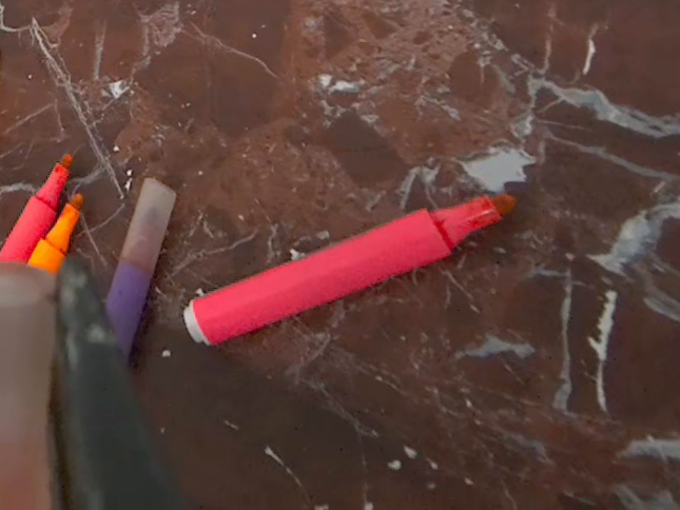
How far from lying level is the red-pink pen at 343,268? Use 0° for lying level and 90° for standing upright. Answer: 0°.
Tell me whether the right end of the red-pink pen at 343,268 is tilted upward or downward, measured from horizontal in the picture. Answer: Upward.
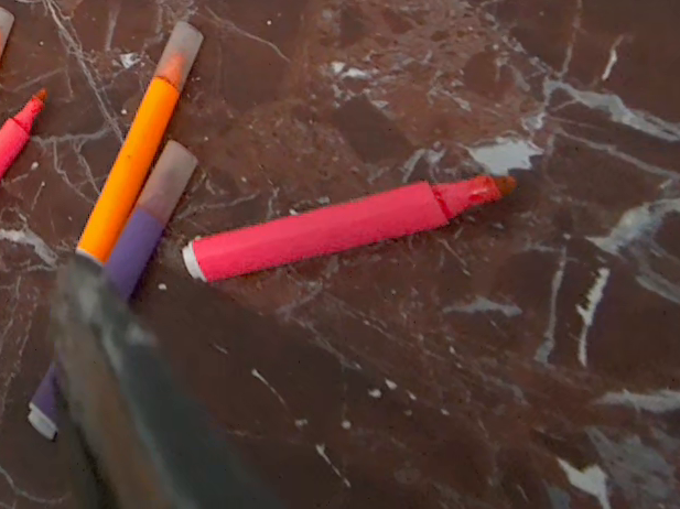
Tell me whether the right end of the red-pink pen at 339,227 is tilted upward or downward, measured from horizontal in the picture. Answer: Upward.
